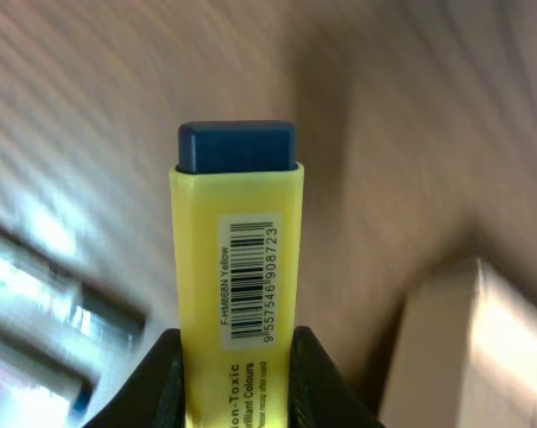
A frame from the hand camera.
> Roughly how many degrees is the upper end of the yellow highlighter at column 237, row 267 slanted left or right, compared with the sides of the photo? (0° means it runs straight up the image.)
left by 1 deg
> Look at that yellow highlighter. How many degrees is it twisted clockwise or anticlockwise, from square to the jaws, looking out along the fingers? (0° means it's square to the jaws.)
anticlockwise by 2 deg
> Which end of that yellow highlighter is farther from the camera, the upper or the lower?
the lower end
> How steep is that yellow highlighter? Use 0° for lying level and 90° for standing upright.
1 deg
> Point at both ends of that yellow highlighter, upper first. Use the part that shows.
column 235, row 121 and column 240, row 427
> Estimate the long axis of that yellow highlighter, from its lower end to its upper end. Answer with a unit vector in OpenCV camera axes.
x=0.01, y=-0.96, z=-0.27
